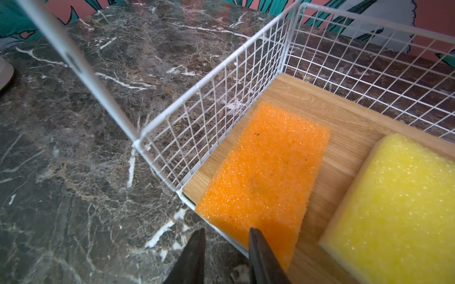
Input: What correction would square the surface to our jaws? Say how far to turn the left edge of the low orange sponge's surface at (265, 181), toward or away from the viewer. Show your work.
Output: Normal (right, down, forward): [-0.01, -0.54, -0.84]
Line between the fingertips: [1.00, 0.00, 0.02]
Result: Turn it toward the viewer by 2 degrees
